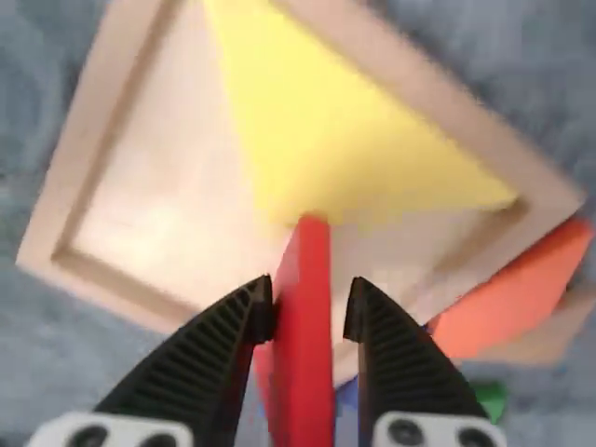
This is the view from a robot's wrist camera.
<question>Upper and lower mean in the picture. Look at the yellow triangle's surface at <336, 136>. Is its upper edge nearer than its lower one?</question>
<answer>Yes.</answer>
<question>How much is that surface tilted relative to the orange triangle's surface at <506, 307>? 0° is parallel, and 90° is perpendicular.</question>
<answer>3 degrees.</answer>
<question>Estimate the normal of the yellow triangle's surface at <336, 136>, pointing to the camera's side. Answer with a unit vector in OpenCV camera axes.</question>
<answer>x=-0.13, y=0.59, z=-0.79</answer>
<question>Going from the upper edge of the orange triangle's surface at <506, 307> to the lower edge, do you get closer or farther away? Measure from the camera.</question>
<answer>Farther away.</answer>
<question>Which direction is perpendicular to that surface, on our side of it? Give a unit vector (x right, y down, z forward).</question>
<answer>x=-0.08, y=0.58, z=-0.81</answer>
